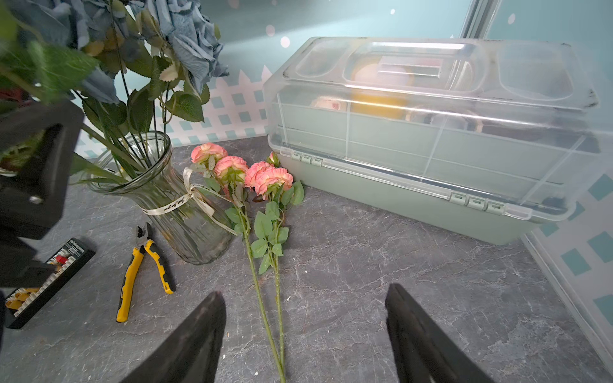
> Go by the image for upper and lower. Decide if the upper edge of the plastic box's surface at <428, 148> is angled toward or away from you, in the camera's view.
toward
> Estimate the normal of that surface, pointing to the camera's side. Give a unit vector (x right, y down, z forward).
[-0.43, 0.63, -0.64]
